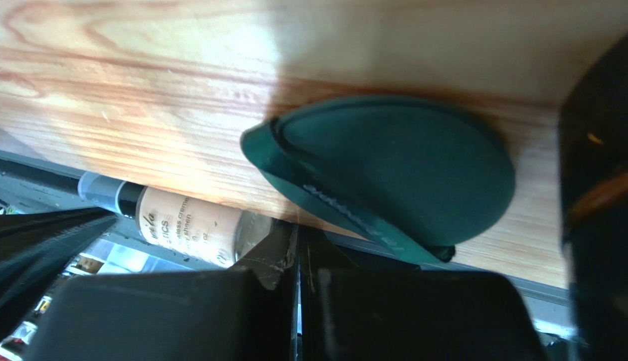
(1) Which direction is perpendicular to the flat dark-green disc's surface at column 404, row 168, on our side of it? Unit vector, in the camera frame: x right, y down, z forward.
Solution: (-0.12, 0.77, -0.63)
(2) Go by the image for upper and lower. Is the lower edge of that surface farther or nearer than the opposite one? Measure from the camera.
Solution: farther
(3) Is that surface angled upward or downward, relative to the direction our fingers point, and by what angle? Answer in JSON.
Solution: {"direction": "none", "degrees": 0}
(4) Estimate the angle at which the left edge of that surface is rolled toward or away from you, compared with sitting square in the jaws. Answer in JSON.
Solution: {"direction": "away", "degrees": 8}
